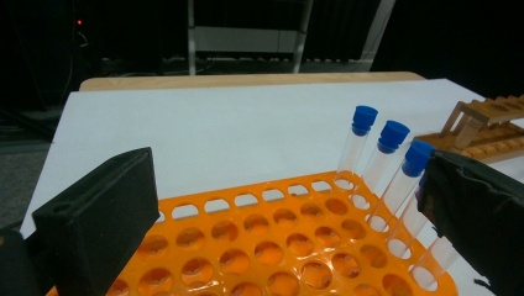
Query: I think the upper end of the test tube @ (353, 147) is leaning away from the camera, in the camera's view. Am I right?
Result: no
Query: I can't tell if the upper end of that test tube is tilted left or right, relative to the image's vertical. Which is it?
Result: right
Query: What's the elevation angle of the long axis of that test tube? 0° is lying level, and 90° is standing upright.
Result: 86 degrees
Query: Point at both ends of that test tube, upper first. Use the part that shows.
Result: (368, 106) and (339, 187)
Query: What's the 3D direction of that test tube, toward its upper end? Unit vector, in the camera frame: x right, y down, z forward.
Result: [0.11, -0.83, -0.54]
